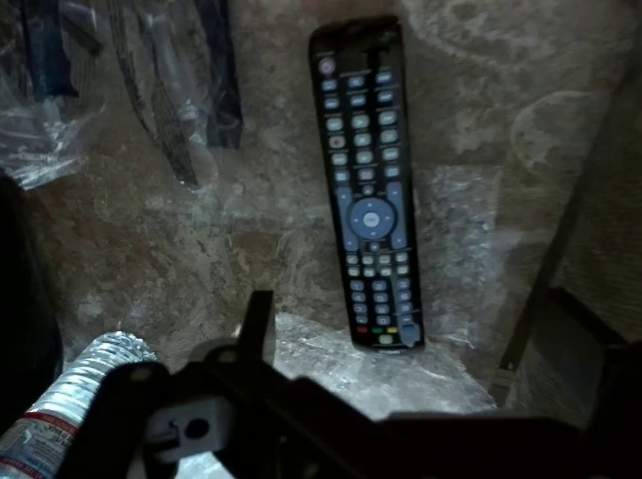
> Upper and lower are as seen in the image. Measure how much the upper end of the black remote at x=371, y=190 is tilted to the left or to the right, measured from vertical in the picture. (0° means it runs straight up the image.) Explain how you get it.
Ends: upper x=349, y=20; lower x=393, y=350
Result: Left by 8°.
